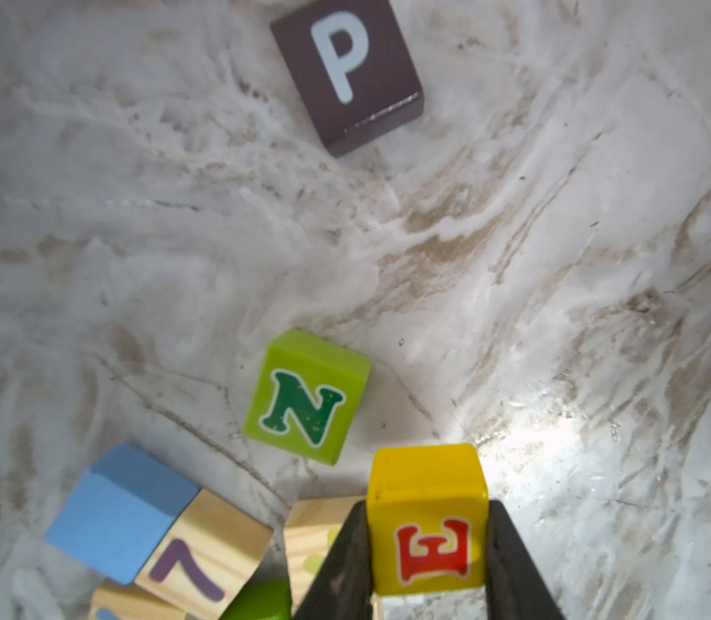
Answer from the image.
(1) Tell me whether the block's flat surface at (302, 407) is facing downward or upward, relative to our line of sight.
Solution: Downward
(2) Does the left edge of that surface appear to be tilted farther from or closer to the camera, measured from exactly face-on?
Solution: Farther from the camera
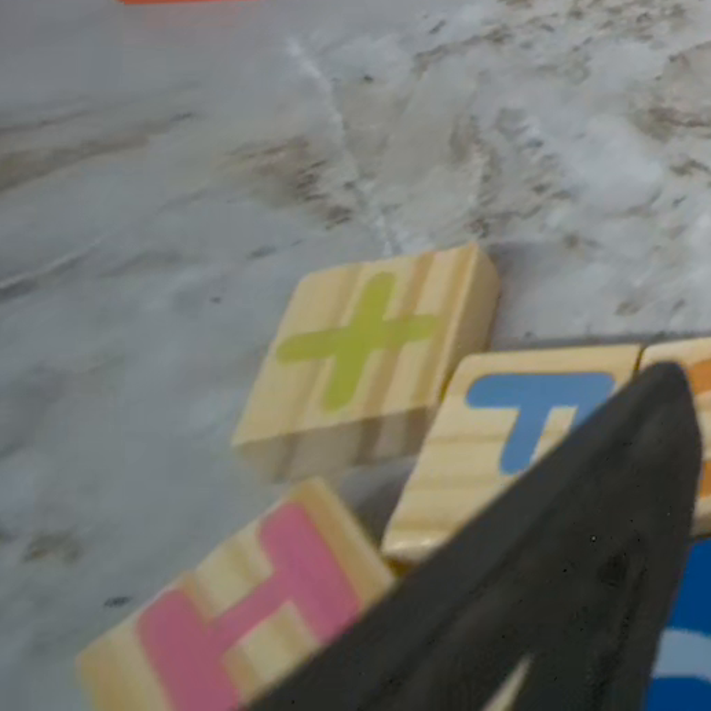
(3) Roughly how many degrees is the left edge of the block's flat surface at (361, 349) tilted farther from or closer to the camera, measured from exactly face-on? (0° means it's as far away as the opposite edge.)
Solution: 25 degrees farther from the camera
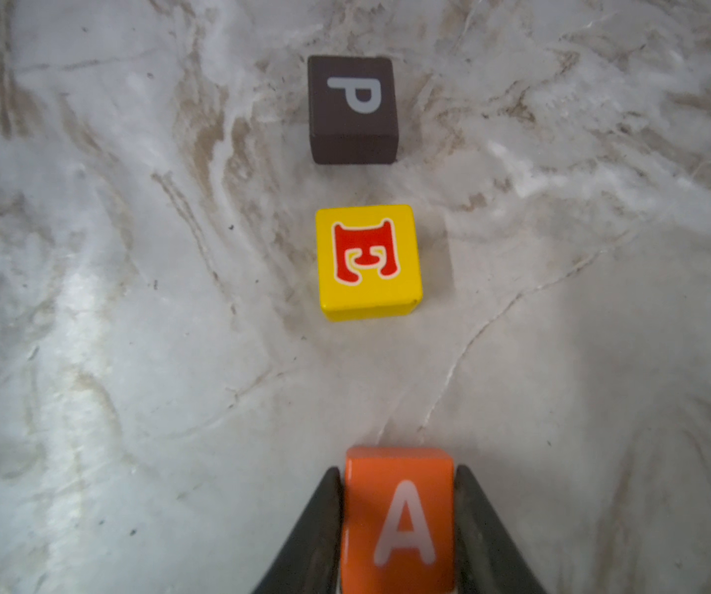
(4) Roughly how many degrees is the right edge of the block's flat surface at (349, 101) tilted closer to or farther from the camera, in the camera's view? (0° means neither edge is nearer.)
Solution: 0 degrees
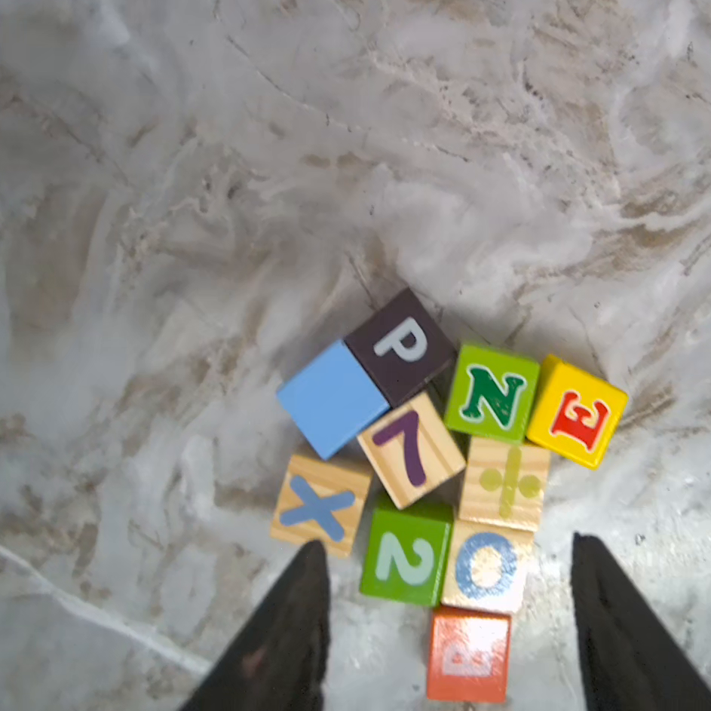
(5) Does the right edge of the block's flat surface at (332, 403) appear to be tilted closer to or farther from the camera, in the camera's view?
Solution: Closer to the camera
